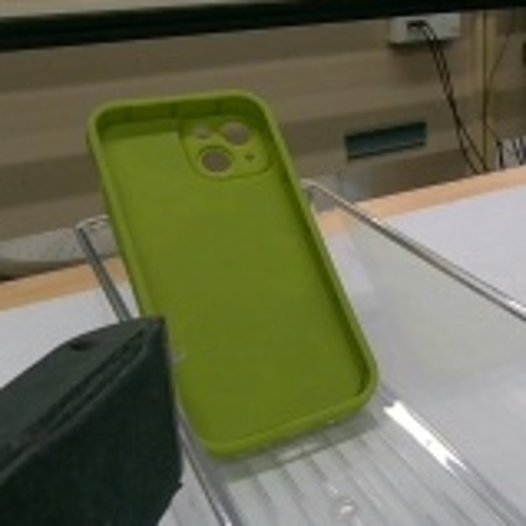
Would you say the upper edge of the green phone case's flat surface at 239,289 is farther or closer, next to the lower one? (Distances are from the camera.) Farther.
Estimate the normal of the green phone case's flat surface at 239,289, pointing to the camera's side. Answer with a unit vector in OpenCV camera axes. (0.07, -0.46, -0.88)
